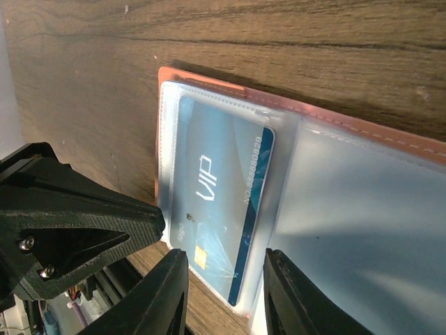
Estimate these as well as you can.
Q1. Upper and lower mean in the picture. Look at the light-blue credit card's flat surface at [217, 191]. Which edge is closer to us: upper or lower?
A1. upper

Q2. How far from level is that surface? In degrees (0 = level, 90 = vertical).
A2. 1°

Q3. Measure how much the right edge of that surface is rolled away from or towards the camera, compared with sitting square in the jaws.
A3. towards by 44°

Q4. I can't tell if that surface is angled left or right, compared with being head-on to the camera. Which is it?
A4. left

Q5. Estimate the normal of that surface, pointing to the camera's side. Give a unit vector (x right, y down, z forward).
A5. x=-0.71, y=0.20, z=-0.68

